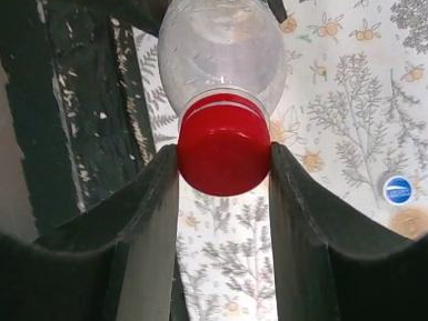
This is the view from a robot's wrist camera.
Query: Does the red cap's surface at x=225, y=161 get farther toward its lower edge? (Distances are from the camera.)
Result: Yes
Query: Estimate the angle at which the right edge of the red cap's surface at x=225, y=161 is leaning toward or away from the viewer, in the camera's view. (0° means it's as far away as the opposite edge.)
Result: Away by 4°
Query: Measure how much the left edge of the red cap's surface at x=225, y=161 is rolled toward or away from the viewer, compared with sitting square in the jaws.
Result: Toward by 4°
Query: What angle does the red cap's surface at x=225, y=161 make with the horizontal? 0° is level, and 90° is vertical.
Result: 30°
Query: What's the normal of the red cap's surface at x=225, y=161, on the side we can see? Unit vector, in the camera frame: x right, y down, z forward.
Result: [0.03, 0.60, -0.80]
